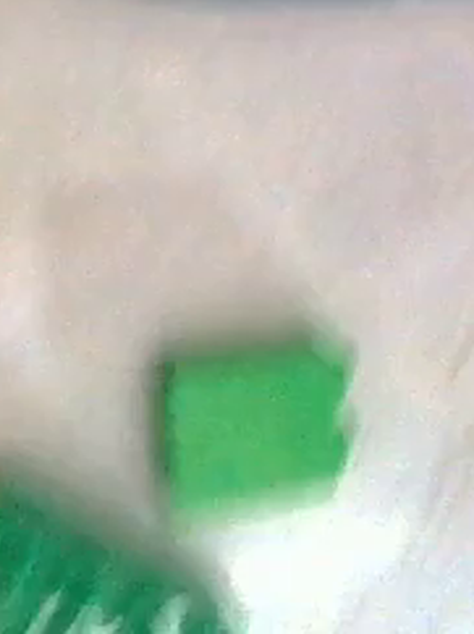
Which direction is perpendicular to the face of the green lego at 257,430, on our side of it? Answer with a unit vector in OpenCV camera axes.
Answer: [0.29, 0.29, -0.91]
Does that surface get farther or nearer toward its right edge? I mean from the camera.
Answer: farther
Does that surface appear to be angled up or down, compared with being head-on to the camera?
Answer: down
